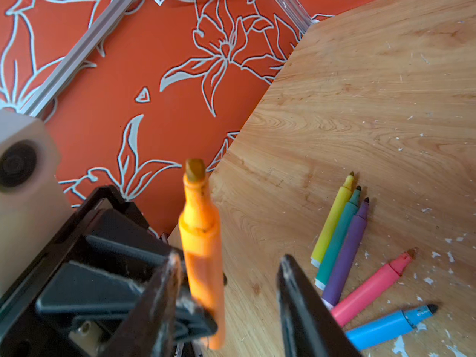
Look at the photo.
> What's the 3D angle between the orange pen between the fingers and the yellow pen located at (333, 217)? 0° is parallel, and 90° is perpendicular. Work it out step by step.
Ends: upper (190, 159); lower (217, 349)
Axis, lower to upper (right, down, forward): [-0.04, -0.77, -0.63]
Other ends: upper (352, 172); lower (313, 265)
Other axis, lower to upper: [0.53, -0.83, 0.17]
Result: 59 deg
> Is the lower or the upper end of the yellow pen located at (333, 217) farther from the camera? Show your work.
Ends: upper (352, 172); lower (313, 265)
Axis, lower to upper (right, down, forward): [0.53, -0.83, 0.17]
Result: upper
